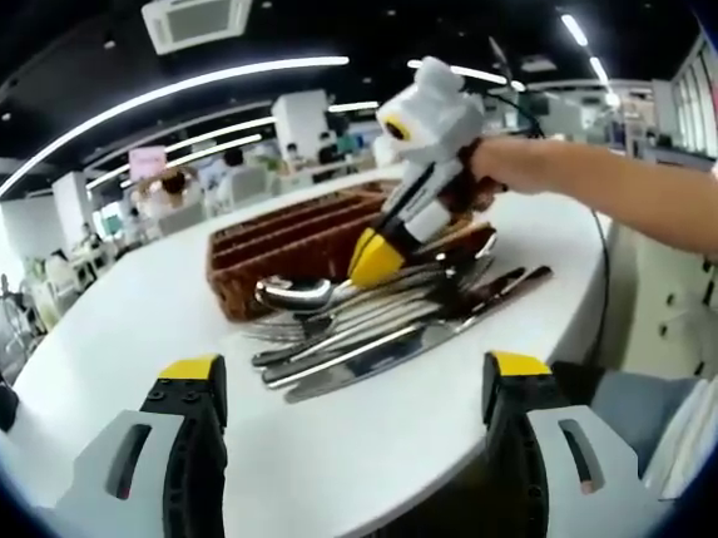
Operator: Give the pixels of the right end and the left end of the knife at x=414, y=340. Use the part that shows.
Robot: x=549, y=268 and x=268, y=388
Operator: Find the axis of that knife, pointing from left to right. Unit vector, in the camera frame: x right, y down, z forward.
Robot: (0.94, -0.30, 0.18)
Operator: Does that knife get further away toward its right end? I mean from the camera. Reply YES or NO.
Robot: YES
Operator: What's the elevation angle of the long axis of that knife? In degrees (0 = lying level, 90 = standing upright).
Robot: 1°
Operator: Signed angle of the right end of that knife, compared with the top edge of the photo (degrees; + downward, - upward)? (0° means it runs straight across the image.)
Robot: -23
